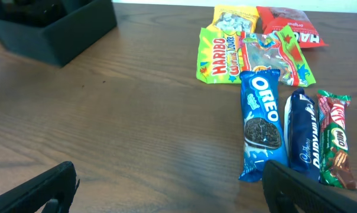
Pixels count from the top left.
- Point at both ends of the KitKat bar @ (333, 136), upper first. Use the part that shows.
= (331, 90) and (335, 186)
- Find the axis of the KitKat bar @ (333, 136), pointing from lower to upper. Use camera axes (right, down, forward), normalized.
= x=0.41, y=-0.72, z=0.56
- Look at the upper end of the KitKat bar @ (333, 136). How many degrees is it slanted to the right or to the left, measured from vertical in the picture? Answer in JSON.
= {"direction": "left", "degrees": 2}
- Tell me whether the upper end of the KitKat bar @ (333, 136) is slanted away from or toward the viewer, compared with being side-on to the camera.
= away
